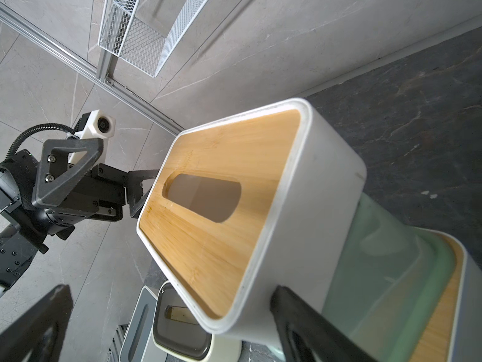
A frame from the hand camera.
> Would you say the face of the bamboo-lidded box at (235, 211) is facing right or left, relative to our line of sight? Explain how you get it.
Normal (right, down, forward): [-0.68, -0.38, -0.63]
Result: left
